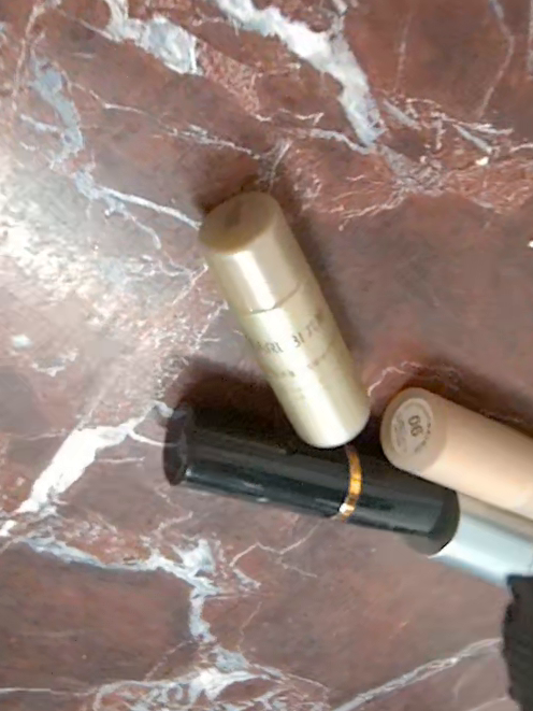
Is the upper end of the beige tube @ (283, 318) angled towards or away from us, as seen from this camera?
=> towards us
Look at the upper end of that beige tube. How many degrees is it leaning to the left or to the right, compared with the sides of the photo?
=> to the left by 27 degrees
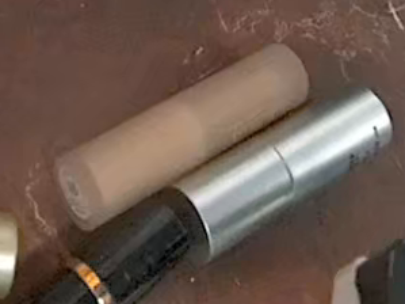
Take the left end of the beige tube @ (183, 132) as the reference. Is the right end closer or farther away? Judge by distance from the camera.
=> farther away
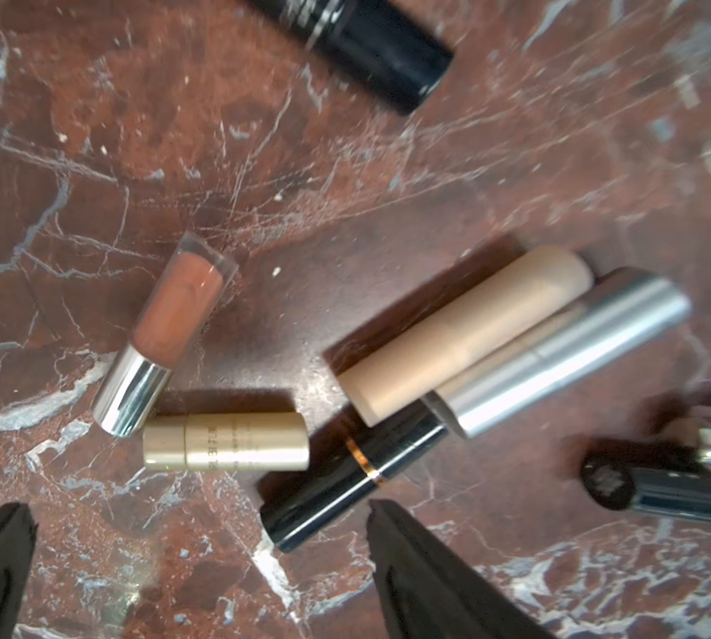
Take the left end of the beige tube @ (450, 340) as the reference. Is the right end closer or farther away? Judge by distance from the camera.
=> farther away
